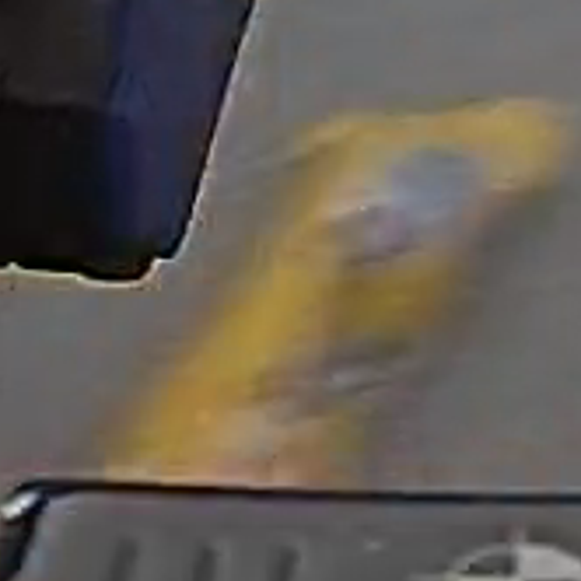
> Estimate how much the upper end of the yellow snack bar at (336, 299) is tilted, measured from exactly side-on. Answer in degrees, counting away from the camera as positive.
52
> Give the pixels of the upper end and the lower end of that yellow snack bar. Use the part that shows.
(525, 79) and (145, 515)
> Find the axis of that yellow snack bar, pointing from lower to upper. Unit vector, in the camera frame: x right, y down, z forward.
(0.42, -0.48, 0.77)
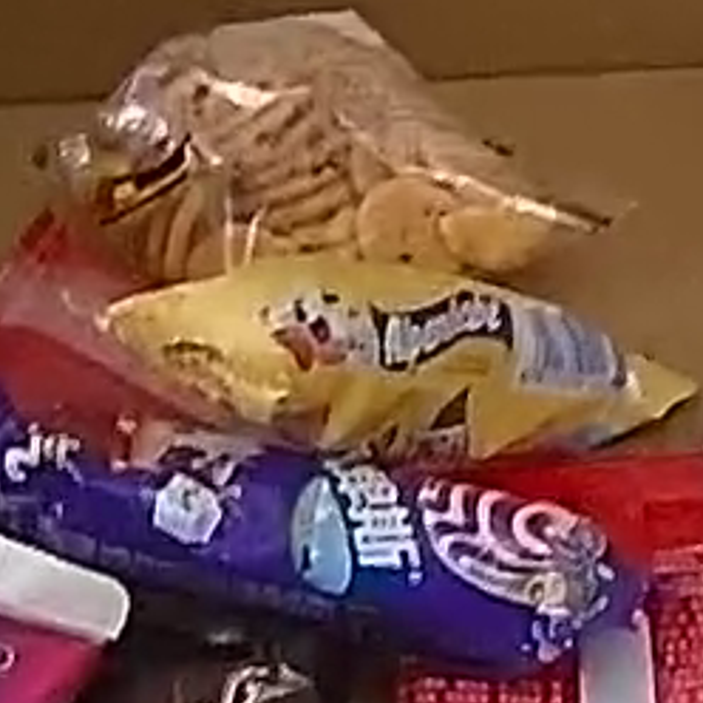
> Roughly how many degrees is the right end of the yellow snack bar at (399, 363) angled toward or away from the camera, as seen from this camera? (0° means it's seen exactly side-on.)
away from the camera by 43°
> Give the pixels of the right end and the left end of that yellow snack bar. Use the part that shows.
(691, 401) and (108, 322)
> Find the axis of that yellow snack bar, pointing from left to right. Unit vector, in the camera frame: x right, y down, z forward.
(0.75, 0.10, 0.65)
